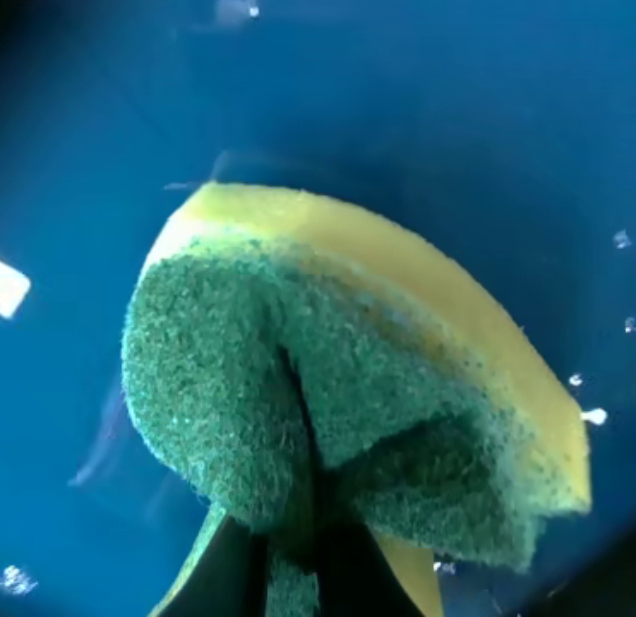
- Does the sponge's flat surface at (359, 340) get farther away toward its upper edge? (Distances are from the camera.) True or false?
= false
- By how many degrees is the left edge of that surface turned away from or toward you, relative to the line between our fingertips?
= away from me by 6°
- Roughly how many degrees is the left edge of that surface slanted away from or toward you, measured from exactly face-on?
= 0°
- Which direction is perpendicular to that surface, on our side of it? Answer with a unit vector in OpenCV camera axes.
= x=-0.08, y=0.31, z=-0.95
